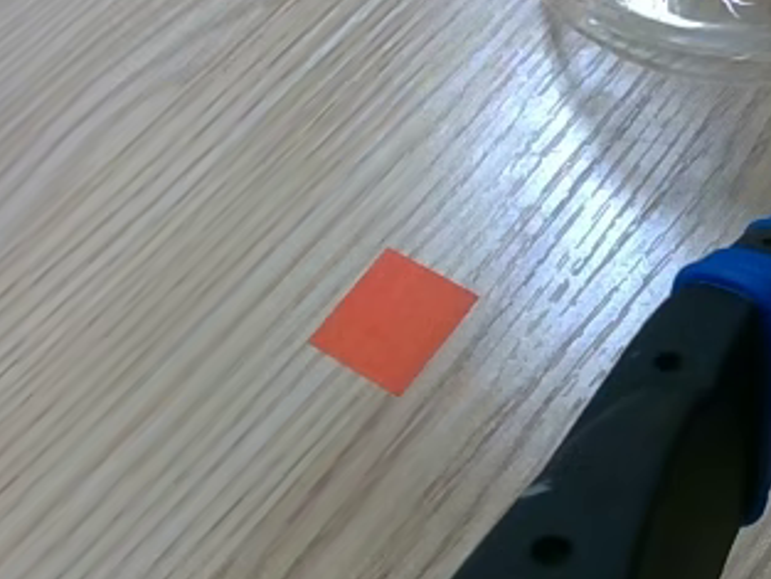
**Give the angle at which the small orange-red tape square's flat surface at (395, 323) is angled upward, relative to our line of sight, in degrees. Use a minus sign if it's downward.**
24

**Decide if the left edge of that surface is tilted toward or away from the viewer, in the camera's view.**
away

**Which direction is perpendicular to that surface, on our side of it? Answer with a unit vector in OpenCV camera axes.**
[-0.39, -0.41, -0.83]

